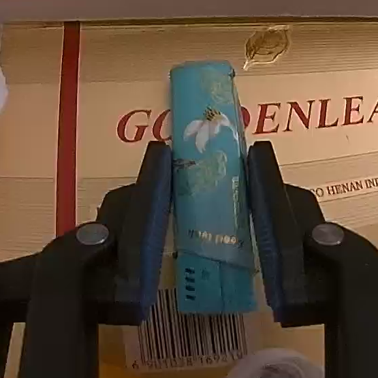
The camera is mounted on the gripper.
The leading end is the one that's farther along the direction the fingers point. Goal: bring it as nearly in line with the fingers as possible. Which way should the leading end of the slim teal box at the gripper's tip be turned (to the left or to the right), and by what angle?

turn it 3 degrees right

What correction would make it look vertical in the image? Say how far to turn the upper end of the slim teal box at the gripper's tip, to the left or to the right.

turn it 3 degrees right

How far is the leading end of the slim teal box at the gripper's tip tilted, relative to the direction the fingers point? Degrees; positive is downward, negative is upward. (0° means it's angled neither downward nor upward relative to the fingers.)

-37

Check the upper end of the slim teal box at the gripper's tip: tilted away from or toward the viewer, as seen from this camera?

away

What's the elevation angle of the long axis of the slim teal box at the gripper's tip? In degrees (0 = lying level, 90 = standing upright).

6 degrees

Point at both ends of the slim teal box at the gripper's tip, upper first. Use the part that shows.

(203, 61) and (217, 316)

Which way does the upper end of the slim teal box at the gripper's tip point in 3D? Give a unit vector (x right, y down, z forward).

[-0.03, -0.95, 0.32]

